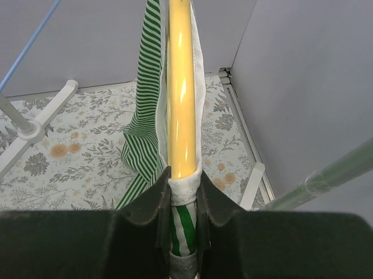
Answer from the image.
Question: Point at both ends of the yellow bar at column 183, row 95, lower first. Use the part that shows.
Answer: column 184, row 178 and column 181, row 0

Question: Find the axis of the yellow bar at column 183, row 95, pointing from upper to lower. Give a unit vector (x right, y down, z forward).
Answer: x=0.02, y=0.99, z=-0.14

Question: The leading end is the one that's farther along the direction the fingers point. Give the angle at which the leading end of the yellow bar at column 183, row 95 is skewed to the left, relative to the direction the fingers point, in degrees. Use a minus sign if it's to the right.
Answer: 1

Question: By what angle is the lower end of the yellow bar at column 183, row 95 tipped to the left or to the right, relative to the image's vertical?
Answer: 1° right

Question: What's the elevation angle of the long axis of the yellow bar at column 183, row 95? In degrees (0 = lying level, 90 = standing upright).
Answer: 18°

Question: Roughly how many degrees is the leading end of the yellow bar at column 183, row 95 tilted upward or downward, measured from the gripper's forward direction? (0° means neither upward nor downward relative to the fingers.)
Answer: 33° up

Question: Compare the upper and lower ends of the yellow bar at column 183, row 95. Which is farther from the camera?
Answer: Upper

